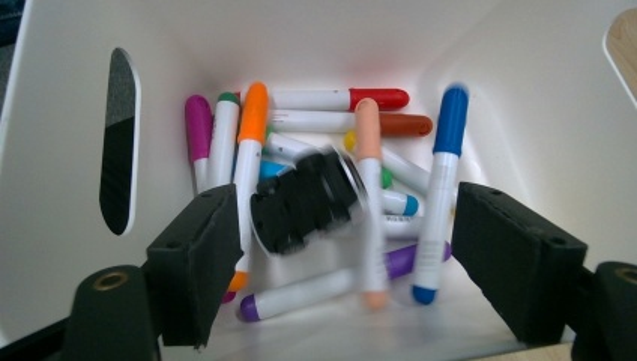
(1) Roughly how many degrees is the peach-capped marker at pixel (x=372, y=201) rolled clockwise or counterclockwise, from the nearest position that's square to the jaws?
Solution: 0 degrees
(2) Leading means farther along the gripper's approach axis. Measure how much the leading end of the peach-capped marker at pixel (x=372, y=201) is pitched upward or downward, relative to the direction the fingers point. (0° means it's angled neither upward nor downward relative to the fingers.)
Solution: up by 58 degrees
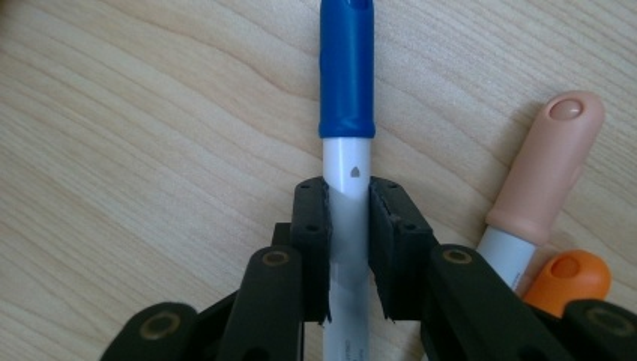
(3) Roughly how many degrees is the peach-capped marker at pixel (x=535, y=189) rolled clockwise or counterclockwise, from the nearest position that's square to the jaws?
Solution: CW by 23 degrees
